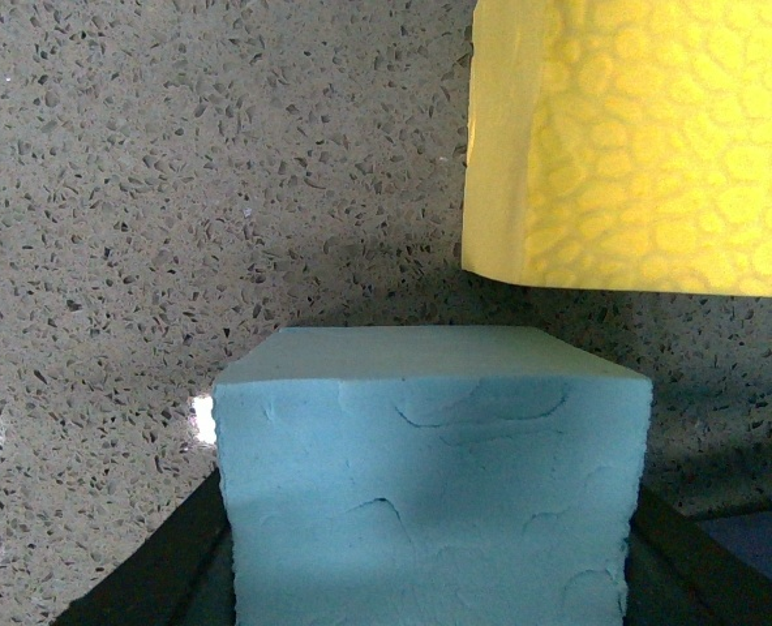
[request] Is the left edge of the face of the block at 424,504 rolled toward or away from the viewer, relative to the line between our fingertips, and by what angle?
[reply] 0 degrees
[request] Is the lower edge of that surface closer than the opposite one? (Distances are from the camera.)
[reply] no
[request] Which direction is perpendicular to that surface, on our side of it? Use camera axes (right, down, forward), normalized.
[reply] (0.07, 0.16, -0.99)
